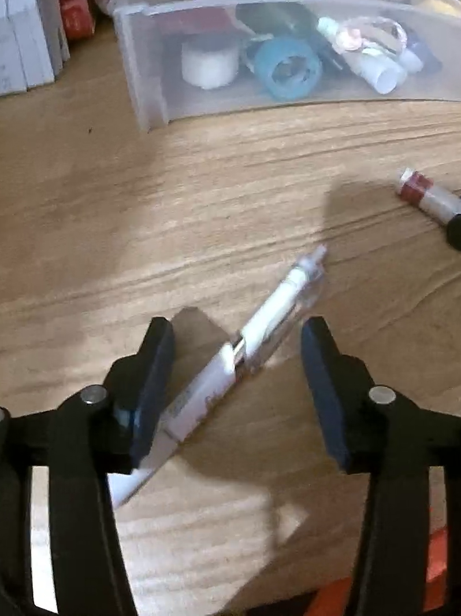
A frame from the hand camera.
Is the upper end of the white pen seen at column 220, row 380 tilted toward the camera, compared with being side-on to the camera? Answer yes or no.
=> No
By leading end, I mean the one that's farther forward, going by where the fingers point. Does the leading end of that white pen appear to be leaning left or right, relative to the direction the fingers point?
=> Right
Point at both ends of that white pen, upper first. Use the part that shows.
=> column 326, row 247 and column 106, row 502
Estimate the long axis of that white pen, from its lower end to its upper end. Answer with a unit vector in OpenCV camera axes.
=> [0.63, -0.71, 0.31]
